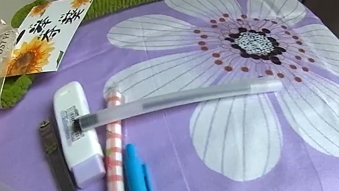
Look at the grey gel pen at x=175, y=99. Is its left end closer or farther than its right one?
closer
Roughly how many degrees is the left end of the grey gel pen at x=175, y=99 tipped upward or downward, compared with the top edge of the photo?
down by 12 degrees
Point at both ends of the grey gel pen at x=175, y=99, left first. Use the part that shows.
x=71, y=126 and x=282, y=83
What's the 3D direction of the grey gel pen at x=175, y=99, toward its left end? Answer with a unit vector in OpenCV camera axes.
[-0.96, 0.18, -0.22]
